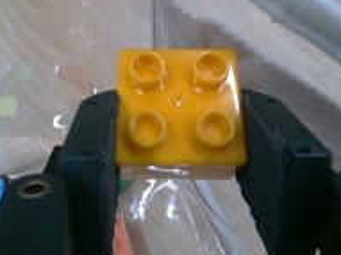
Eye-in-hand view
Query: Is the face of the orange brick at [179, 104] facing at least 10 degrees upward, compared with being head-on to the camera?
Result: yes
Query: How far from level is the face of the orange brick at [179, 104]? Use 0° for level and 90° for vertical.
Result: 2 degrees
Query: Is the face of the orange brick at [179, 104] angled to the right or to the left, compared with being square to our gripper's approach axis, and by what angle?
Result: 6 degrees to the left
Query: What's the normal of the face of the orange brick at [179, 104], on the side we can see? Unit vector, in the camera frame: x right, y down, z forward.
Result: (-0.01, -0.31, -0.95)
